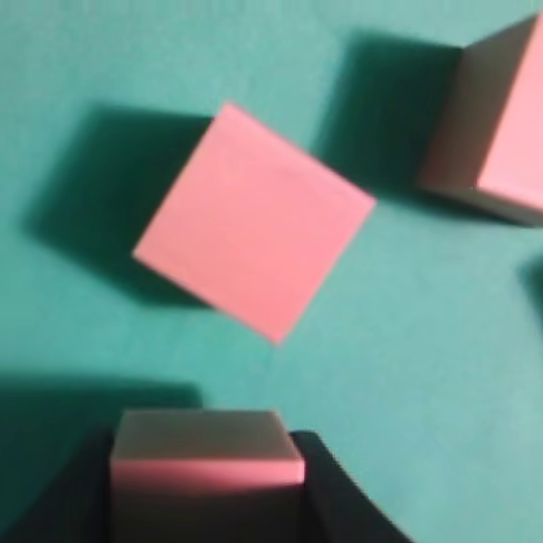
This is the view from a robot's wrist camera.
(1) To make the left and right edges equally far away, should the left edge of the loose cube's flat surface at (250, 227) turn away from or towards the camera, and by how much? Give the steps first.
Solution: Normal (right, down, forward): x=0.12, y=0.11, z=-0.99
Result: turn it 5 deg away from the camera
